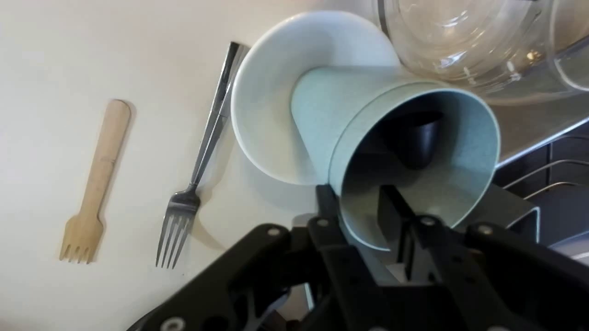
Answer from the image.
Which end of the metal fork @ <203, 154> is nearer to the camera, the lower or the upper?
The upper end.

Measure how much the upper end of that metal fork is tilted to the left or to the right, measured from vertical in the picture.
19 degrees to the right.

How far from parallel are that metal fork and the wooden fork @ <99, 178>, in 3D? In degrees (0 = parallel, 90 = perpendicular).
2 degrees.

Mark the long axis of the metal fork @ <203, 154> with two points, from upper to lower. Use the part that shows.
<242, 44> and <163, 267>

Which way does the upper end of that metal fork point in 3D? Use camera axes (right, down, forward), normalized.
(0.40, -0.85, -0.35)

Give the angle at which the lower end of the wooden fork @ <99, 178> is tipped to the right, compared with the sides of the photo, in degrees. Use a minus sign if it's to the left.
-15

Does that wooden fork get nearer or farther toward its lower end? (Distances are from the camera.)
Farther.

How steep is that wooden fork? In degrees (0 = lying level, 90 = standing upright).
0 degrees.

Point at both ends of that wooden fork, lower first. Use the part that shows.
<76, 262> and <120, 100>

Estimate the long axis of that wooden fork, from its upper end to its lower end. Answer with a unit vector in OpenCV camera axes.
(-0.43, 0.84, 0.35)

